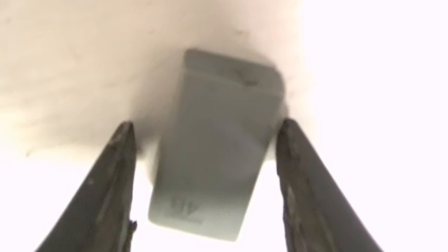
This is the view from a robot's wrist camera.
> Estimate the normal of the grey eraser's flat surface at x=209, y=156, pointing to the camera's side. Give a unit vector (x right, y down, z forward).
(-0.04, 0.64, -0.77)
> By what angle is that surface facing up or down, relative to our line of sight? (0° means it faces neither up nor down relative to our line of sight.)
Down by 44 degrees.
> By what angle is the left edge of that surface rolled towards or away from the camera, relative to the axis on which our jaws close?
Away by 4 degrees.
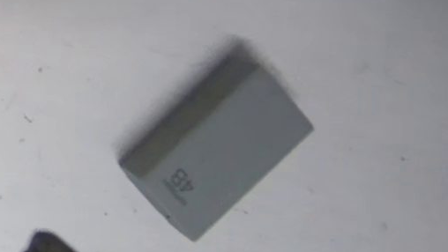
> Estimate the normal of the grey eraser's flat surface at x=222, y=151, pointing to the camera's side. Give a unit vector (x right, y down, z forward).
(0.62, 0.31, -0.72)
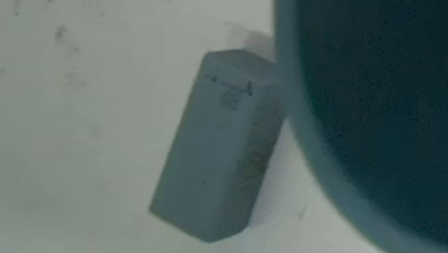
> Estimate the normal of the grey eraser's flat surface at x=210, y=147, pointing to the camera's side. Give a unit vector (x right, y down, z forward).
(-0.78, 0.10, -0.61)
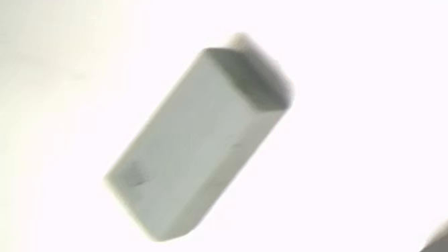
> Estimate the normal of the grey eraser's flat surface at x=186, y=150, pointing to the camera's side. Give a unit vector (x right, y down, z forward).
(-0.71, 0.09, -0.70)
